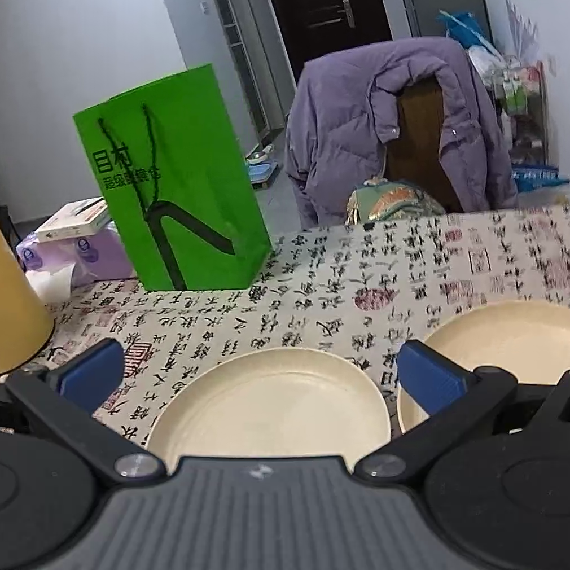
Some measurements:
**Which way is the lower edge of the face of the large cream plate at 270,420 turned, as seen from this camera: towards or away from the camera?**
Towards.

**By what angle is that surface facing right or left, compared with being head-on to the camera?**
18 degrees left.

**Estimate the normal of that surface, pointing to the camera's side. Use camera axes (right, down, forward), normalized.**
(-0.24, -0.76, -0.61)

